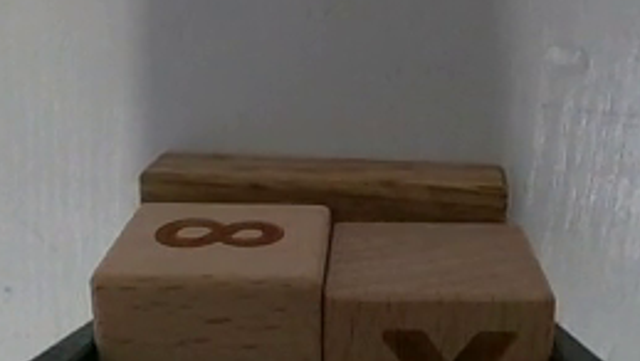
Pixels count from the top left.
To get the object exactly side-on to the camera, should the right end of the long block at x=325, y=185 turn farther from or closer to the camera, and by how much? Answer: turn it 7° farther from the camera
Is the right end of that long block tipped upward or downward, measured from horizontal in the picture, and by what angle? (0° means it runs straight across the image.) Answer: 4° downward
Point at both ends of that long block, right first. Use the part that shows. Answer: x=508, y=197 and x=140, y=173
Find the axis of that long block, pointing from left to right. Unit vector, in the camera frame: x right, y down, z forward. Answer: [0.99, 0.06, -0.13]
